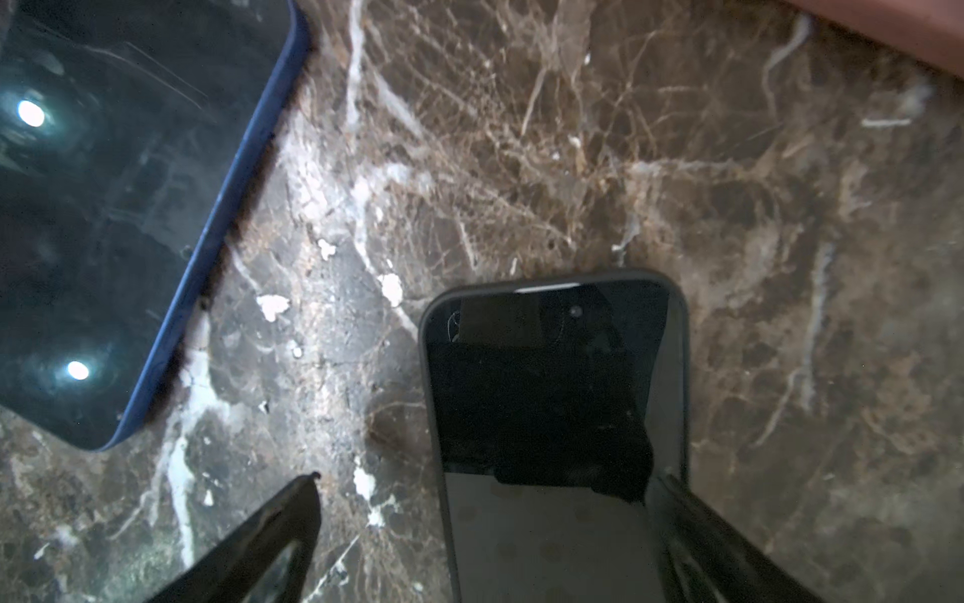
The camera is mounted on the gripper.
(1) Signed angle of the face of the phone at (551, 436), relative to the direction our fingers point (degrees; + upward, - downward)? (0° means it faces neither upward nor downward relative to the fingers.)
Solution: 18
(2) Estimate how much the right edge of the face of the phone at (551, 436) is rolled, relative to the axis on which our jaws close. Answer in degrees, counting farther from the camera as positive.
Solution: -3
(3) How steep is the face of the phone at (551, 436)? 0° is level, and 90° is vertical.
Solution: 1°
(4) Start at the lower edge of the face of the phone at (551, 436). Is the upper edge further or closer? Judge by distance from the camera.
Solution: closer
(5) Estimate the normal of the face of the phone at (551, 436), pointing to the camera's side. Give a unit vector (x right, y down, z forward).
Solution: (-0.05, 0.17, -0.98)
